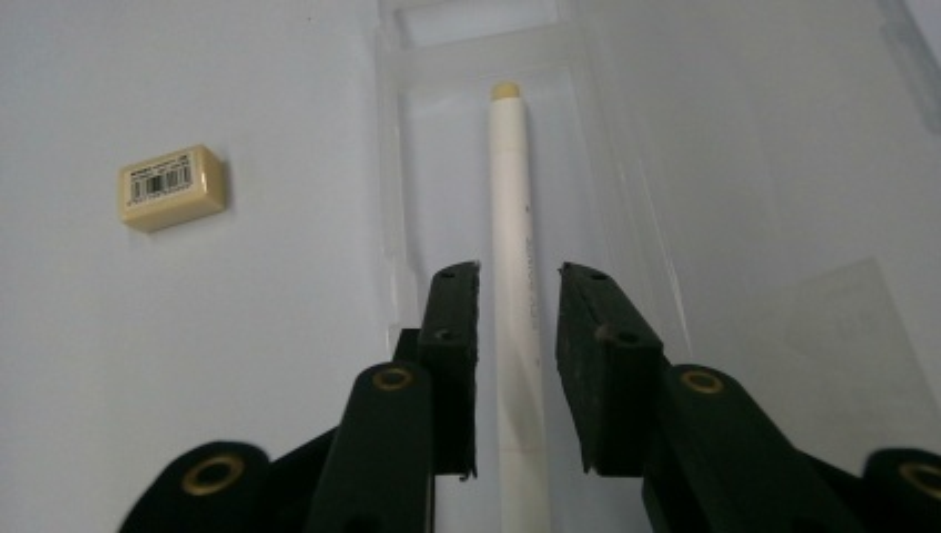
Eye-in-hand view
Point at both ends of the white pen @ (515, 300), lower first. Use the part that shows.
(525, 532) and (504, 83)
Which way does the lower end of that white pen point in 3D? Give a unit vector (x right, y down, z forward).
(0.01, 0.94, -0.34)
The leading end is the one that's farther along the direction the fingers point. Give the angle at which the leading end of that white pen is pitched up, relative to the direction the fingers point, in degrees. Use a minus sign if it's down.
52
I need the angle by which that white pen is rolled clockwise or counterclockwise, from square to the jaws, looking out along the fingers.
counterclockwise by 1°
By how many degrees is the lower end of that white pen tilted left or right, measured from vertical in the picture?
right by 3°
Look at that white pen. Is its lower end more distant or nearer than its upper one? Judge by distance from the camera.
nearer
